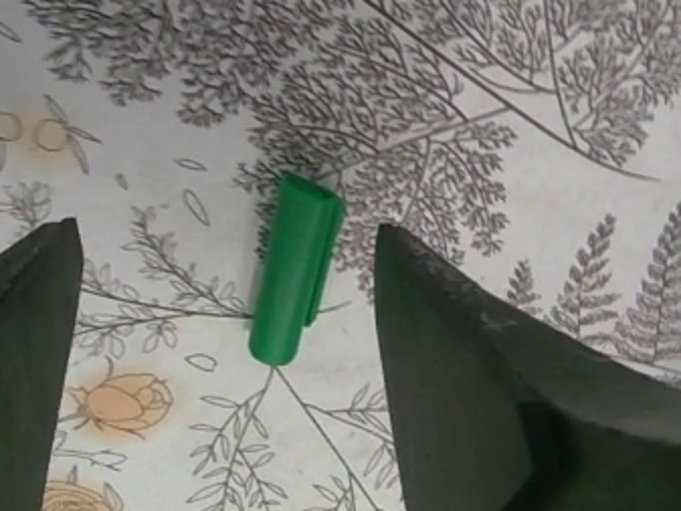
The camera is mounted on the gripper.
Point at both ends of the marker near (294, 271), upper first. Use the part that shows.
(318, 180) and (270, 364)
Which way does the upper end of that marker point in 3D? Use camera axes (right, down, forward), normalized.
[0.24, -0.86, -0.44]
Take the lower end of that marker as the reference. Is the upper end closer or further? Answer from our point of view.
Closer
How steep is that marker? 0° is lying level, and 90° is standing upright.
1°
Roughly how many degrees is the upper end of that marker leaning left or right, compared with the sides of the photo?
14° right
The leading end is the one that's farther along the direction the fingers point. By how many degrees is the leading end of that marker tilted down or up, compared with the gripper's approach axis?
61° up
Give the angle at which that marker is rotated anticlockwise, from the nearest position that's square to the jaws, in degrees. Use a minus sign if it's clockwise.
-13
